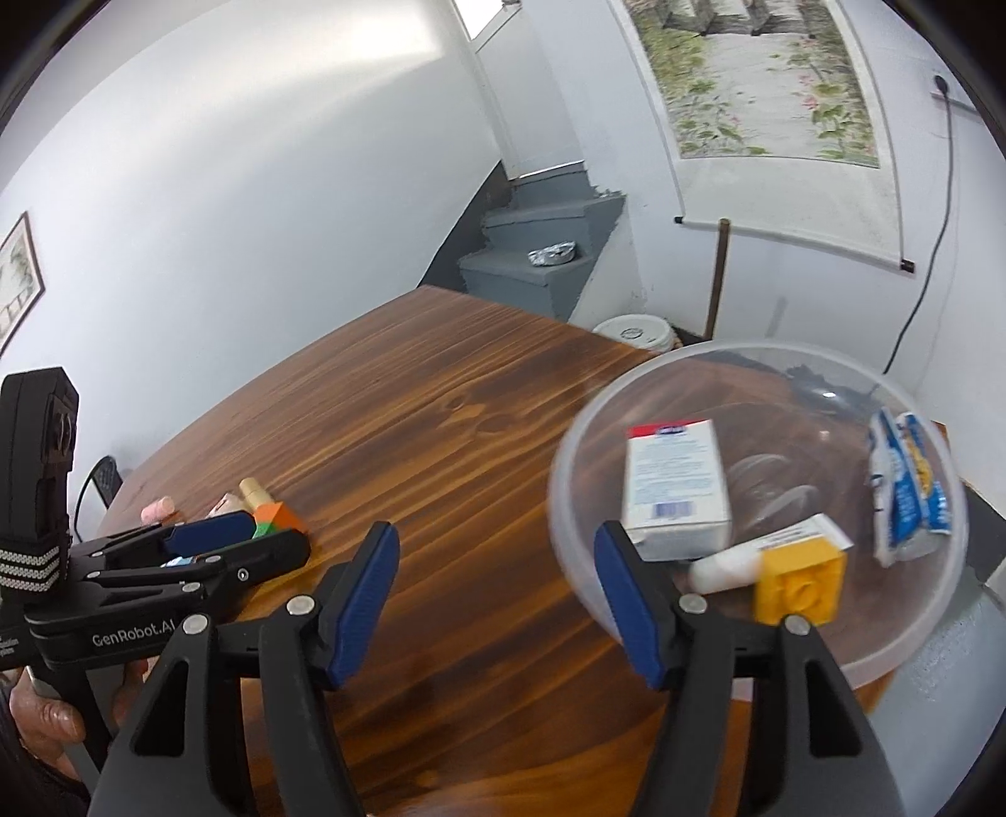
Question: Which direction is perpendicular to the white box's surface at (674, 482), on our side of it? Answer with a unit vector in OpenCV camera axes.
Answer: x=-0.32, y=-0.83, z=-0.46

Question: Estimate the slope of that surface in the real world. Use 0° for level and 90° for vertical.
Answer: 4°

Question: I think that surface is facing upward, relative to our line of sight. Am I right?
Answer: yes

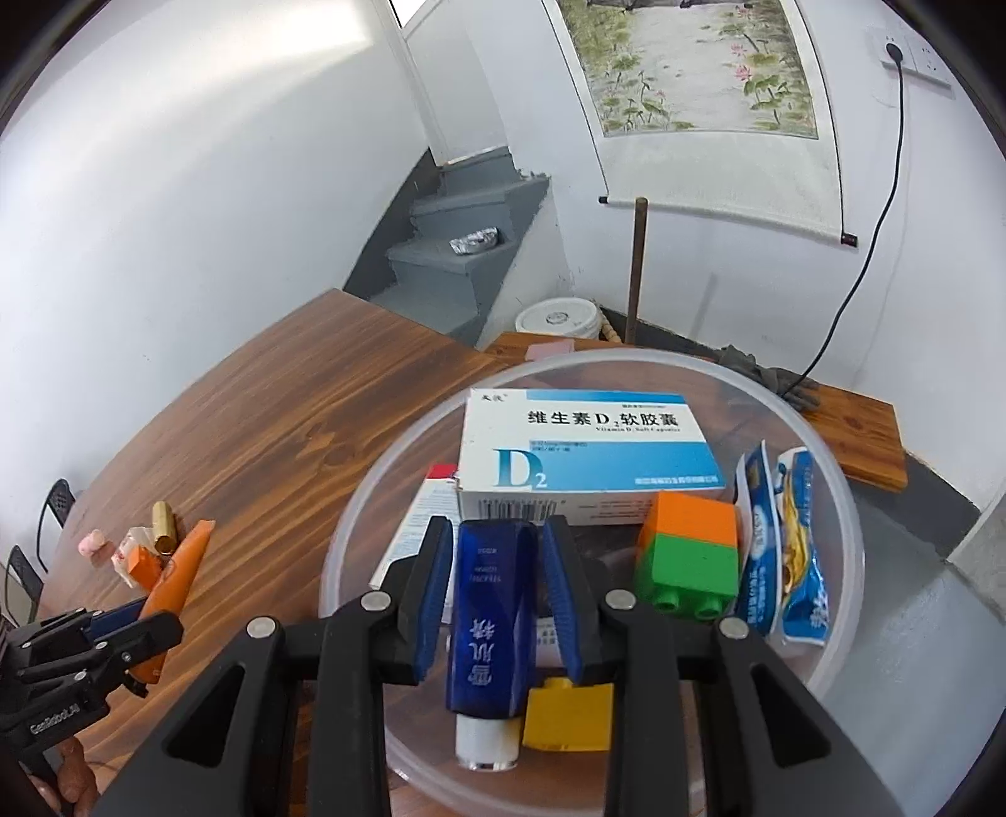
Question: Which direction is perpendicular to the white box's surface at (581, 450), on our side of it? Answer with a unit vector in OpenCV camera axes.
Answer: x=-0.01, y=-0.79, z=-0.61

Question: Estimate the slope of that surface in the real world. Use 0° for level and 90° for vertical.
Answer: 15°

